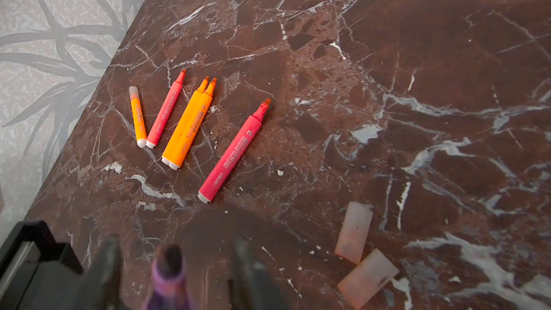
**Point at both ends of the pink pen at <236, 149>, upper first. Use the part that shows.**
<269, 99> and <202, 201>

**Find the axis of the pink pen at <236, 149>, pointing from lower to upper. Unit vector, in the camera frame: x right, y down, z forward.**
x=0.57, y=-0.82, z=0.10

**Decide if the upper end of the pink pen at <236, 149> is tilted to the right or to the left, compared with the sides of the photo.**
right

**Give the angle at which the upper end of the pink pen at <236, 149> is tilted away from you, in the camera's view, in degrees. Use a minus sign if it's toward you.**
2

